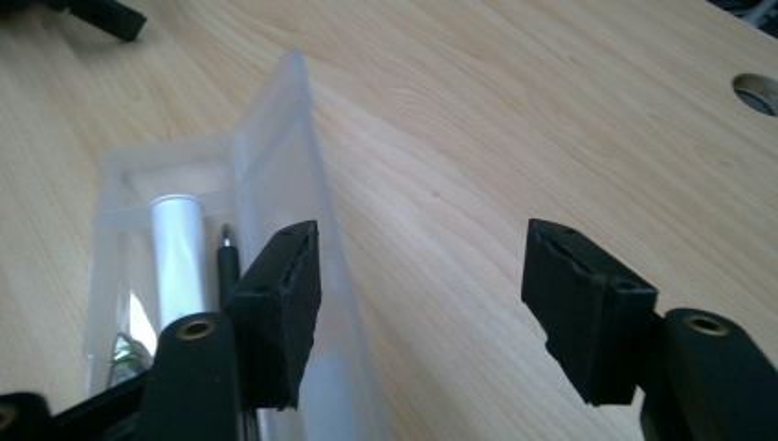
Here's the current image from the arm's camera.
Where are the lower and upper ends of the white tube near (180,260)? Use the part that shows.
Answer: (186,327) and (175,195)
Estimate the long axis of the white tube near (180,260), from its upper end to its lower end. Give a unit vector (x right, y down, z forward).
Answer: (0.28, 0.87, -0.39)
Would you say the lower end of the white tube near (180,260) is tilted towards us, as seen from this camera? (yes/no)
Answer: Yes
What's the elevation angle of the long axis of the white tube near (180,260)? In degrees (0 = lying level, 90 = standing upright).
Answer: 3 degrees
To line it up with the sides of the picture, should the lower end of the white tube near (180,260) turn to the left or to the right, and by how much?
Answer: Turn it 5 degrees left
